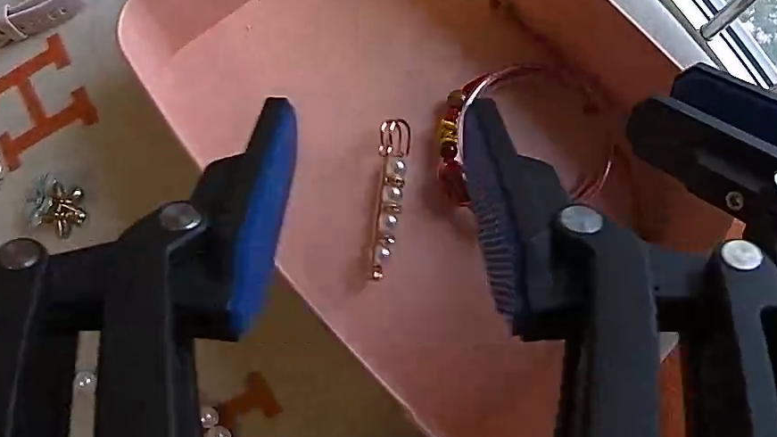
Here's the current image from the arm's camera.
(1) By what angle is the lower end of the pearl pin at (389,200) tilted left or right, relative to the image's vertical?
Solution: 8 degrees left
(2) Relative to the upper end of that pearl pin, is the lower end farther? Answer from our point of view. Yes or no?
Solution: No
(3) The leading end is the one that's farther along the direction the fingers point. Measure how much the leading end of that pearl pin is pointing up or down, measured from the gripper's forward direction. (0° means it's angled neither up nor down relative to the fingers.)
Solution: 43 degrees up
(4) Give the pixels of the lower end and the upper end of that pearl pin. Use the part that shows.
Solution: (377,280) and (399,118)
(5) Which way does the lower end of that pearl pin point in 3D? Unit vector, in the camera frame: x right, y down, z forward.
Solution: (-0.13, 0.98, -0.12)
